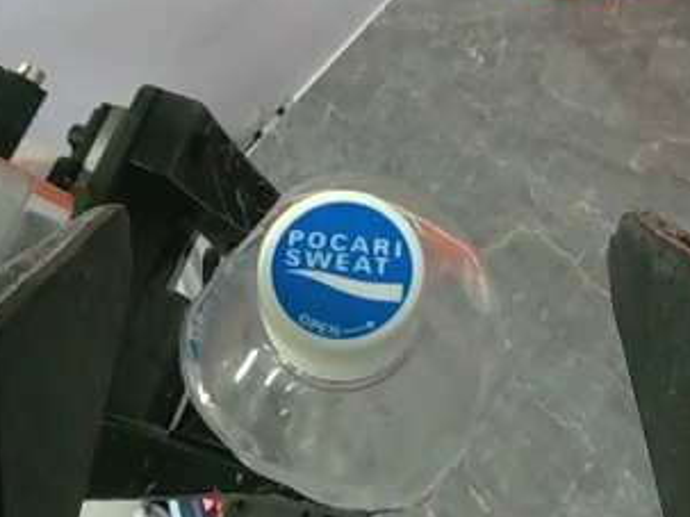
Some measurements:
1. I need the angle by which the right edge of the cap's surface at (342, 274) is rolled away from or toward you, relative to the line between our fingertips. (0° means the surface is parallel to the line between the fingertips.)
3° toward me
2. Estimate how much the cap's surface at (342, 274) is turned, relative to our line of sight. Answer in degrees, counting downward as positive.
-12
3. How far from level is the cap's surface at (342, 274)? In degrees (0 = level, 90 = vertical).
39°
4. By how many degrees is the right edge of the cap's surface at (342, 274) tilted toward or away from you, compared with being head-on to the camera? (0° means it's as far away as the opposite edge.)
5° toward me
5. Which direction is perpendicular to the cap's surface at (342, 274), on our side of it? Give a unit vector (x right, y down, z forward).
(-0.09, -0.22, -0.97)
